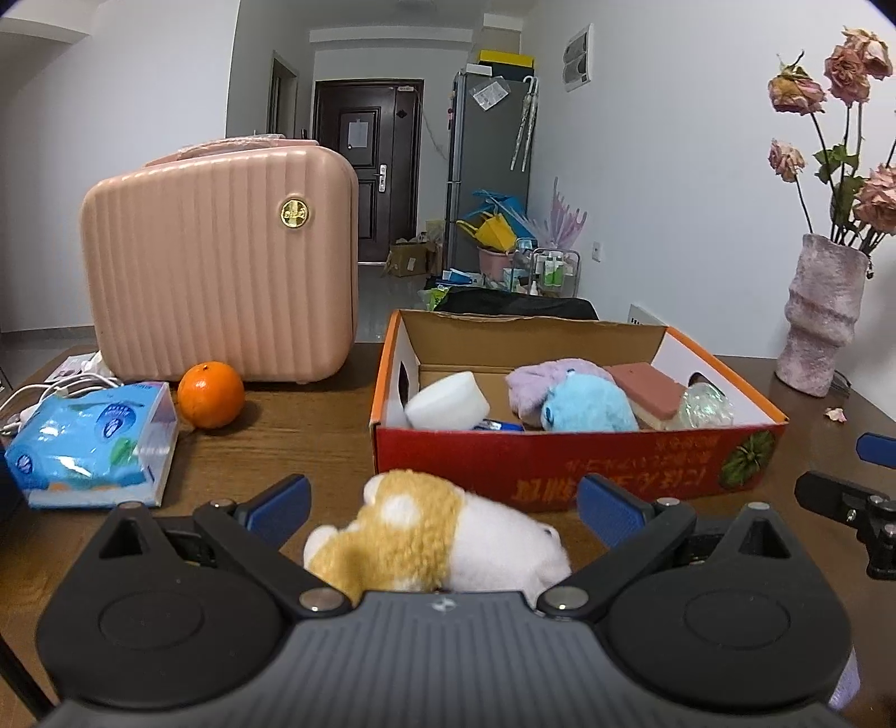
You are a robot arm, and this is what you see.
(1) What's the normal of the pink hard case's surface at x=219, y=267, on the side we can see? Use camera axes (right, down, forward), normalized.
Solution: (0.13, 0.41, -0.90)
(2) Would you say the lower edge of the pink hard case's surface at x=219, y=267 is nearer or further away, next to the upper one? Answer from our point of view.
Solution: further away
